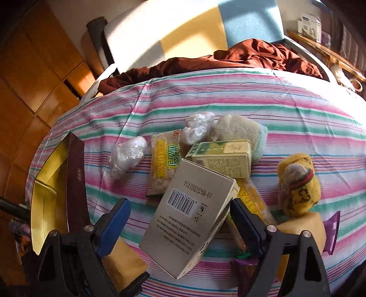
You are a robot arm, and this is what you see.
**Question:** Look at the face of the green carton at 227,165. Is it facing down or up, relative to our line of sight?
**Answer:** Down

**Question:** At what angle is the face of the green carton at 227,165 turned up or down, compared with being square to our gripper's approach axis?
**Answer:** 25 degrees down

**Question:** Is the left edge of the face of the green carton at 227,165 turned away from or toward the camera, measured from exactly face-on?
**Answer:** Away from the camera

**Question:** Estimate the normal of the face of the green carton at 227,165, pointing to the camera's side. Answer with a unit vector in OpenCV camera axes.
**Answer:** (-0.41, 0.52, -0.75)

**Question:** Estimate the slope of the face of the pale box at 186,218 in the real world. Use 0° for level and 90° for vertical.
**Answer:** 15 degrees

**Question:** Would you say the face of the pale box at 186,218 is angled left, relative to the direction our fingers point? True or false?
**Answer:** True

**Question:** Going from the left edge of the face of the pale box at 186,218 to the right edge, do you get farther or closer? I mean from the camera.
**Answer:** Closer

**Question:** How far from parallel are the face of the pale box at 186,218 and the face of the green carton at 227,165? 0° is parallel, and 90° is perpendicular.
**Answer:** 54 degrees

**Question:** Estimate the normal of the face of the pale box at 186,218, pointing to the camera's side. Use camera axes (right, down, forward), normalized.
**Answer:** (-0.46, -0.39, -0.80)

